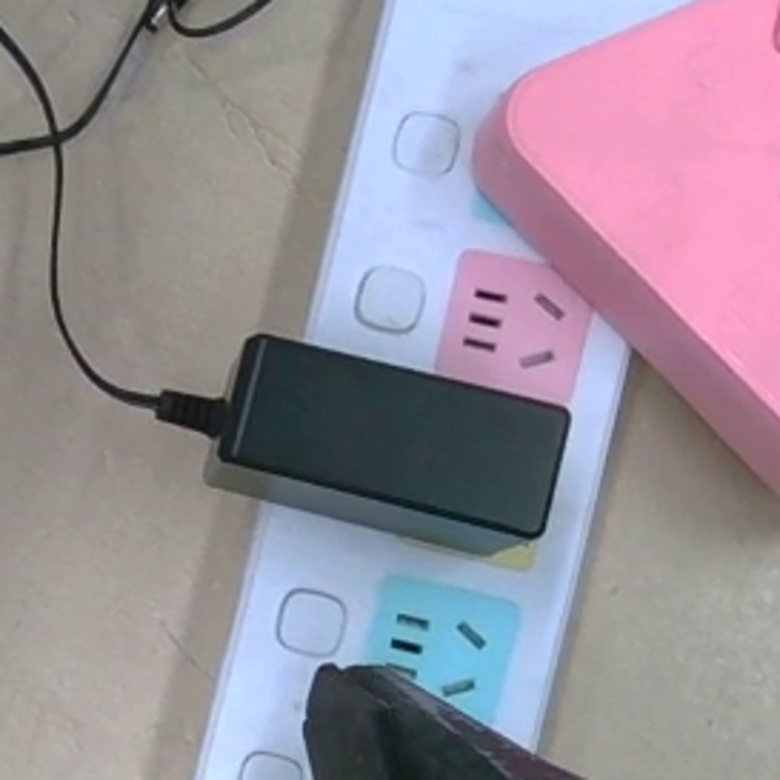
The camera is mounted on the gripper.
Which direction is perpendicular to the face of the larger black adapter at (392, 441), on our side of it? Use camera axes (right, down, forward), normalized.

(0.14, -0.15, -0.98)

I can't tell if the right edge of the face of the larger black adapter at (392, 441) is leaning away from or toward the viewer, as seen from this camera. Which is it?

Away from the viewer.

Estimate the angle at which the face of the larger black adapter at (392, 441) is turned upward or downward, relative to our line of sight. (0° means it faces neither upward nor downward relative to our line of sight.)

Upward by 6 degrees.

